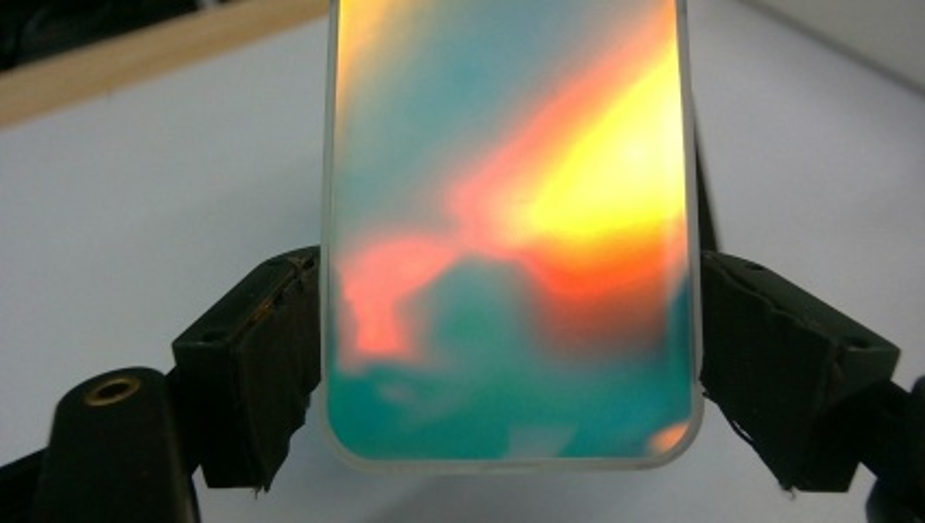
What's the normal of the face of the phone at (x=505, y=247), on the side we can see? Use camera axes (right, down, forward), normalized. [-0.04, -0.04, -1.00]
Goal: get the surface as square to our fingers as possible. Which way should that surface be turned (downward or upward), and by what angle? Turn it down by 20°.
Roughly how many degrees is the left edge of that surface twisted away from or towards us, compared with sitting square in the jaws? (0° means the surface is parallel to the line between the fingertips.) Away by 2°.
